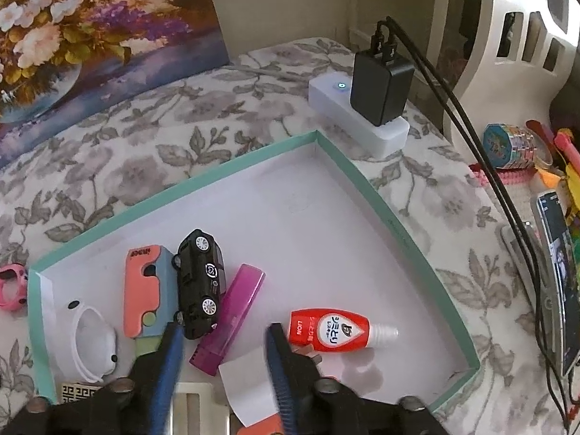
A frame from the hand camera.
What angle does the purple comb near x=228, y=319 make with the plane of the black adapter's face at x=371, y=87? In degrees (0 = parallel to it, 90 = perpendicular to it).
56 deg

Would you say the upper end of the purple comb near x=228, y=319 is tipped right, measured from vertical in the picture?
Yes

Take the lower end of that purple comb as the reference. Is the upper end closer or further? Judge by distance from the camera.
Further

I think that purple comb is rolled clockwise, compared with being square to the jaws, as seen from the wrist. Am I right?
Yes

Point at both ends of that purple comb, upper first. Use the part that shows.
x=254, y=266 and x=202, y=371

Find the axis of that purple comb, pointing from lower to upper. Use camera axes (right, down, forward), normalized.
x=0.34, y=-0.78, z=0.53

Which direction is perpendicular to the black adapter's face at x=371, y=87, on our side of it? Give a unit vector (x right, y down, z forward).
x=-0.81, y=0.51, z=-0.30

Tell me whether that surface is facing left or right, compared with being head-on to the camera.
Left

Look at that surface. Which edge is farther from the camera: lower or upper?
Lower

